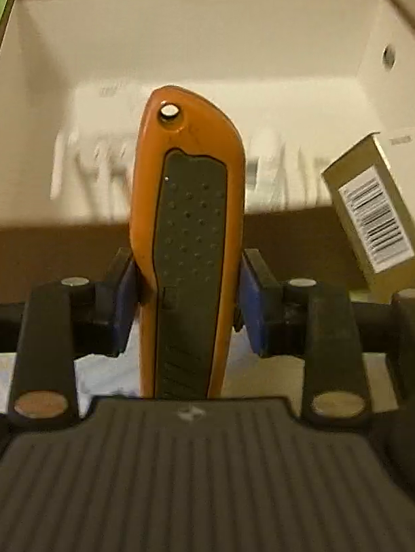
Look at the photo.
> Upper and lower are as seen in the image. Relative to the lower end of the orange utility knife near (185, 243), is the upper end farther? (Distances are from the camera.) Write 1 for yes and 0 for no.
0
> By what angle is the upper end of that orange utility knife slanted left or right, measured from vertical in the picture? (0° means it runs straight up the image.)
2 deg right
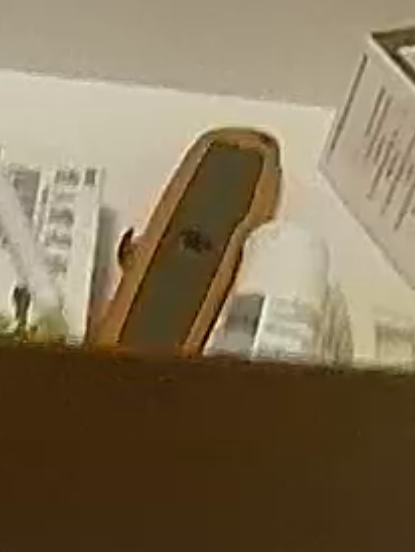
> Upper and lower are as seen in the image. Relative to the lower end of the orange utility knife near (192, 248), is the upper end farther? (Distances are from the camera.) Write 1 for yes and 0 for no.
1
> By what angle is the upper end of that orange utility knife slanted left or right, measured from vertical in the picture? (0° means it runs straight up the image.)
29 deg right
